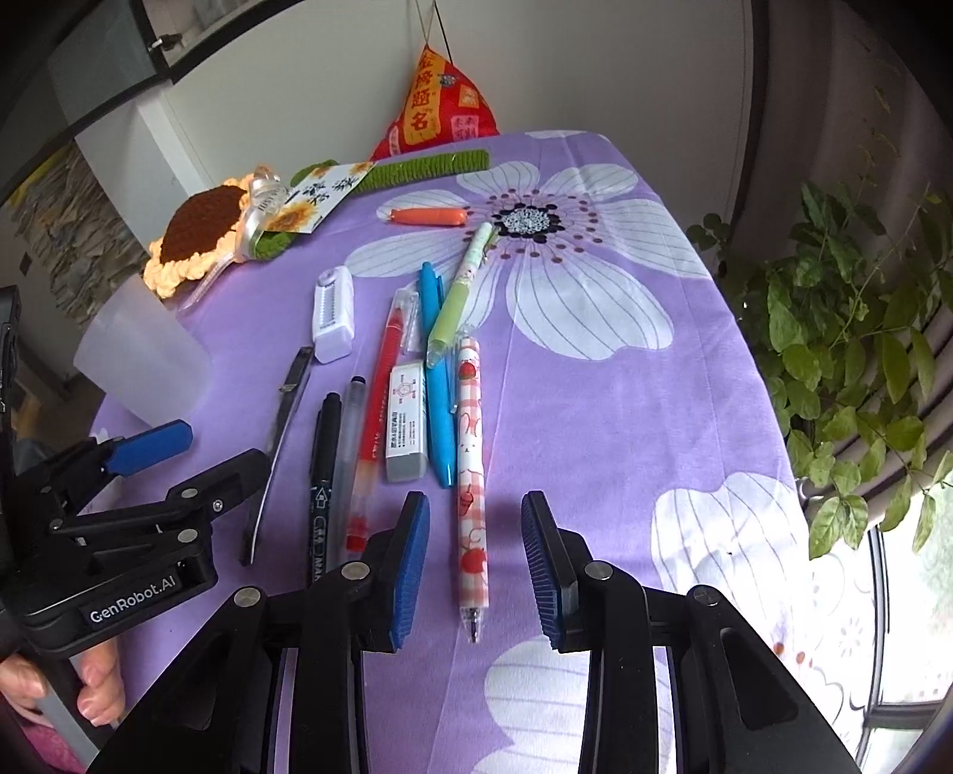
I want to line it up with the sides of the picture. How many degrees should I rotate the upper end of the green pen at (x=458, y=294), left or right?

Turn it left by 21°

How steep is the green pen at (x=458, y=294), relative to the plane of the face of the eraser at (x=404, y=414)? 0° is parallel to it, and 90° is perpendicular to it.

4°

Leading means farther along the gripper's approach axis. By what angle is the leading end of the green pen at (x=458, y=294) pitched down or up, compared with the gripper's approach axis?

Up by 43°

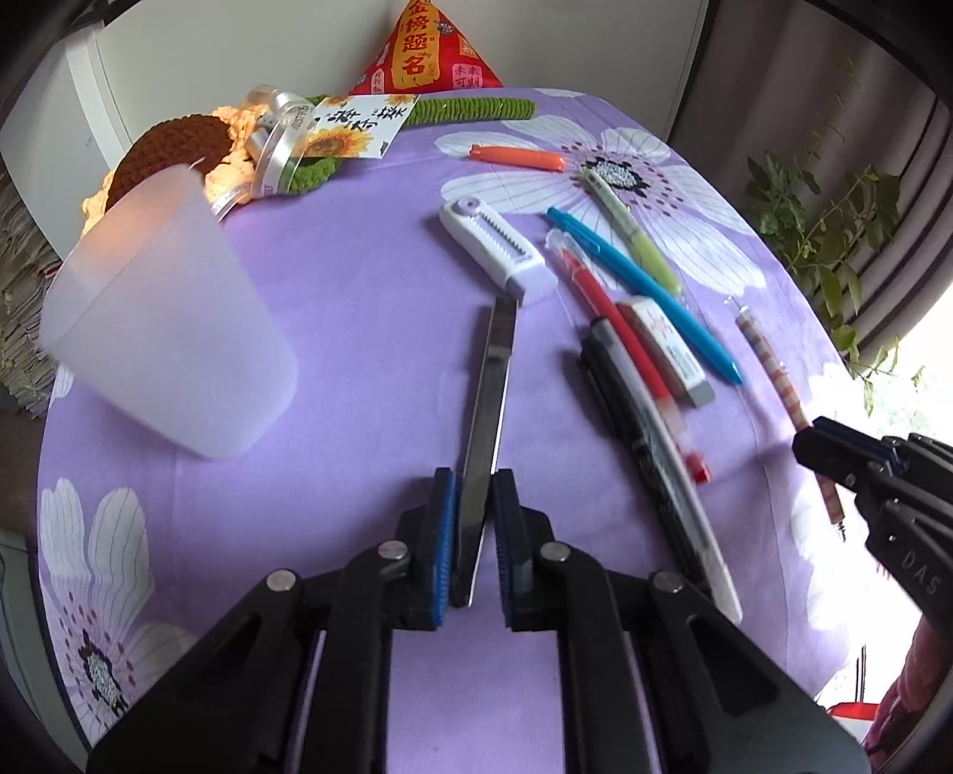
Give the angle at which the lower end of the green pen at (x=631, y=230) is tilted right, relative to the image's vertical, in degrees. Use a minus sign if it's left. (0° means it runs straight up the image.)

35

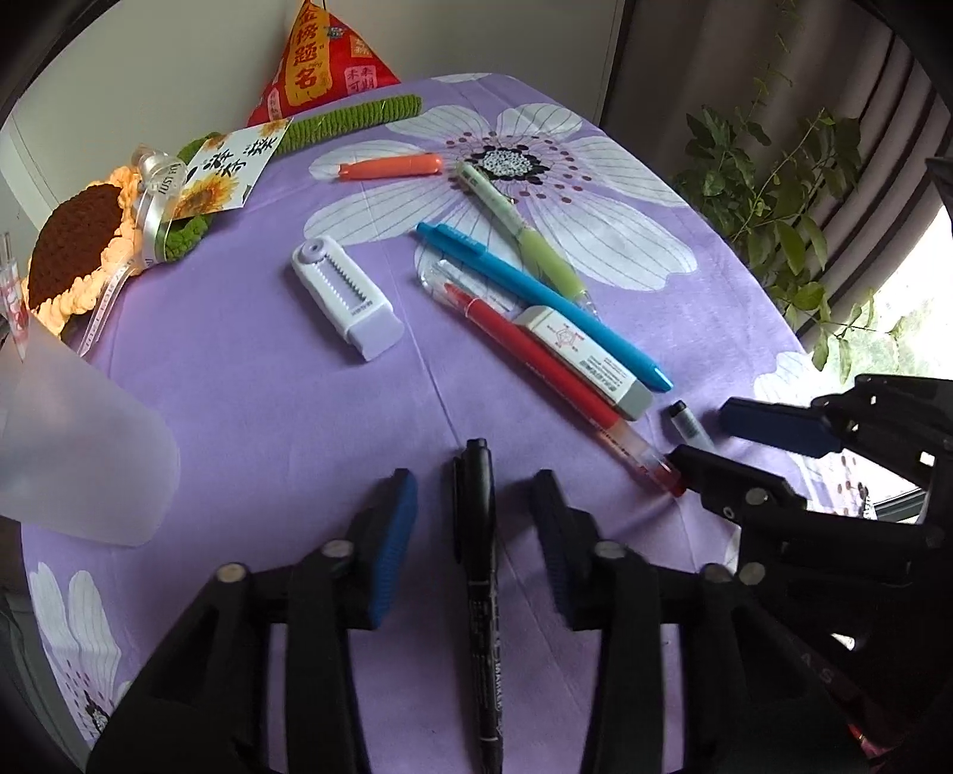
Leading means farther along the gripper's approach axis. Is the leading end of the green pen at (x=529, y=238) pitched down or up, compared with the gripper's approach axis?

Up

